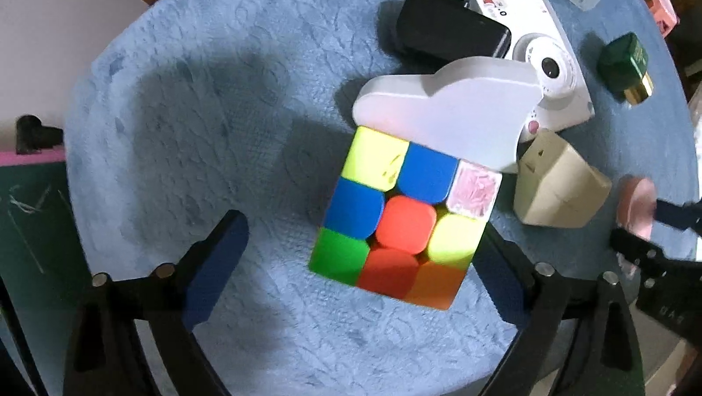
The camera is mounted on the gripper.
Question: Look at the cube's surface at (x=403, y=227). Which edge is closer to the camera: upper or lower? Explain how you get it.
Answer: Normal (right, down, forward): [-0.08, 0.11, -0.99]
Result: upper

